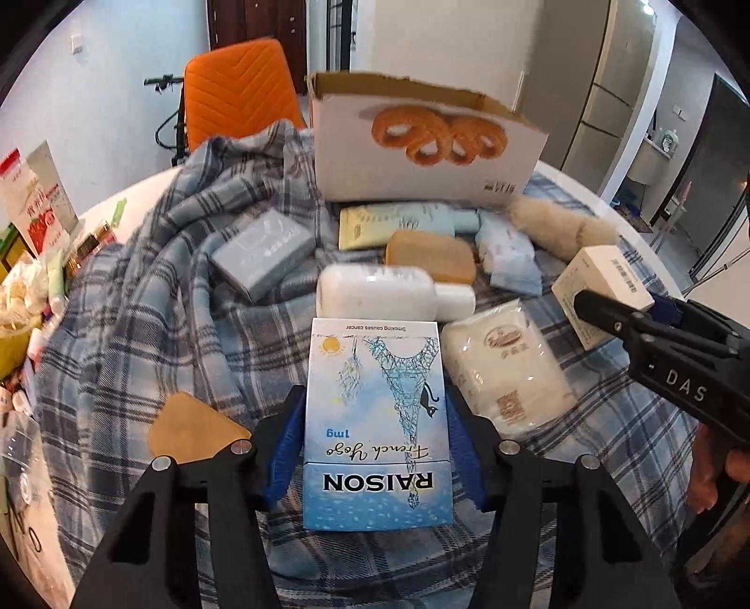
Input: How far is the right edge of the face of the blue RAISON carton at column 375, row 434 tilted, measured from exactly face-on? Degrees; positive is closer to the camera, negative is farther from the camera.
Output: -4
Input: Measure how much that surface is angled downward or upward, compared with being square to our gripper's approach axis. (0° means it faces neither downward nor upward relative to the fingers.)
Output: Upward by 44 degrees.
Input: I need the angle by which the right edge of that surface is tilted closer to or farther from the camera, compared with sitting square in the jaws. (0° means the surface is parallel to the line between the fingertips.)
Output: Farther from the camera by 3 degrees.
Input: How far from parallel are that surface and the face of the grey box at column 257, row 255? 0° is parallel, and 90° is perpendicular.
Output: 5 degrees.
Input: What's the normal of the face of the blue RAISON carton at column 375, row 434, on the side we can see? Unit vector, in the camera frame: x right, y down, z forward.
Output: [0.07, -0.51, -0.86]
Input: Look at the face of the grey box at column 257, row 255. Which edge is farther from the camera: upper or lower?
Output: The upper edge.
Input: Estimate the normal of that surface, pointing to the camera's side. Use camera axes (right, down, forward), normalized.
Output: [0.16, -0.52, -0.84]
